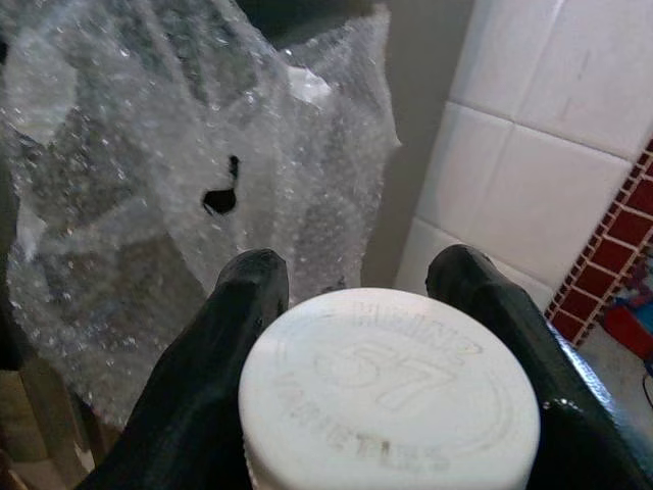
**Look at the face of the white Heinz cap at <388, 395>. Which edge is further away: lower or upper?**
Upper.

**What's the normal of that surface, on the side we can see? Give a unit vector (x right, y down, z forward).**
(0.02, -0.70, -0.71)

